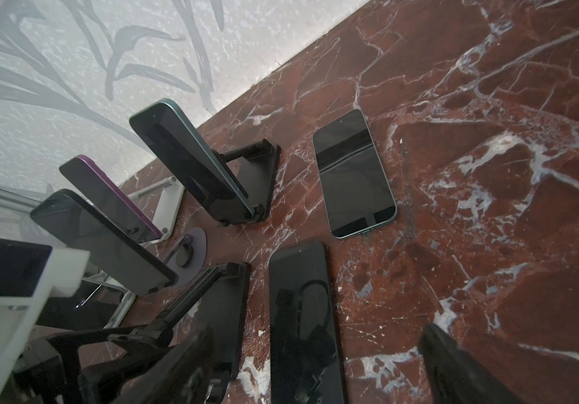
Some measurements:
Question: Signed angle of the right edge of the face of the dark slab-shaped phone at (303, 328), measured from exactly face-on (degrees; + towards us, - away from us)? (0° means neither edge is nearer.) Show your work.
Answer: Normal (right, down, forward): [-0.56, -0.38, -0.74]
Result: 31

